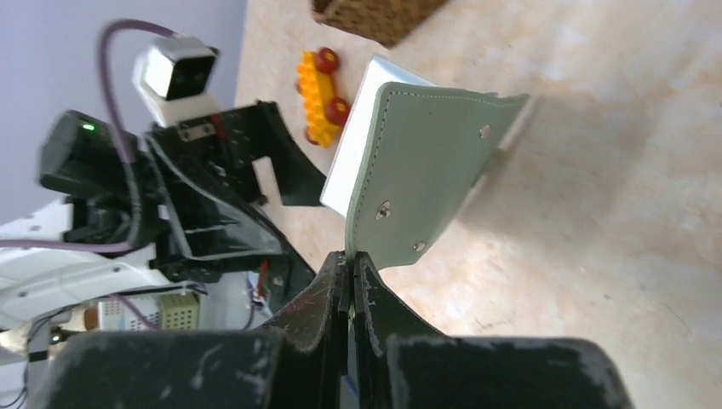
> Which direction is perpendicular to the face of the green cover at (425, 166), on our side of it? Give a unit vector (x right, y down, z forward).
[0.70, 0.50, -0.51]
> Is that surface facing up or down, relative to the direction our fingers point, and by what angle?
5° up
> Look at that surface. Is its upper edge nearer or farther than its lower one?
Nearer
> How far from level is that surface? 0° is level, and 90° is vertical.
75°
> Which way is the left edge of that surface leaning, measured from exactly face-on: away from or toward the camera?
Toward
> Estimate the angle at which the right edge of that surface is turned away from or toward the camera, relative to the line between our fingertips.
45° away
